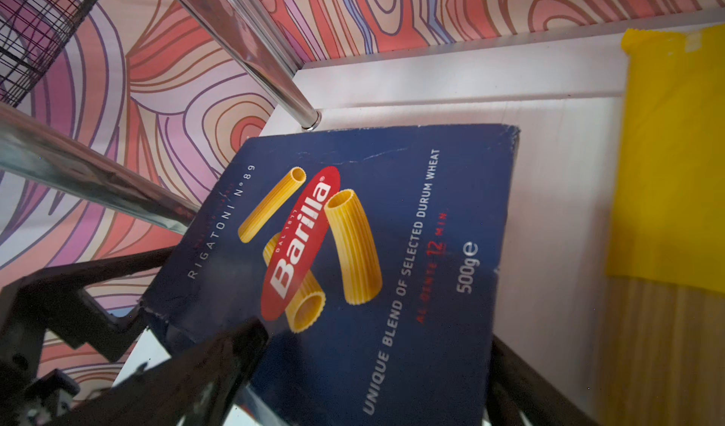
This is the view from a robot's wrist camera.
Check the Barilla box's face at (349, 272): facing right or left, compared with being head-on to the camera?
Left.
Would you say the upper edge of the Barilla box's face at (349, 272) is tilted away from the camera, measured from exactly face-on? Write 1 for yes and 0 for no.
1
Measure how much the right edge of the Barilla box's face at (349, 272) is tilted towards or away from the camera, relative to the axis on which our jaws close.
26 degrees towards.
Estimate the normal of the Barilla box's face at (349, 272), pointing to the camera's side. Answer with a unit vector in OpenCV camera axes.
x=-0.39, y=-0.49, z=-0.78
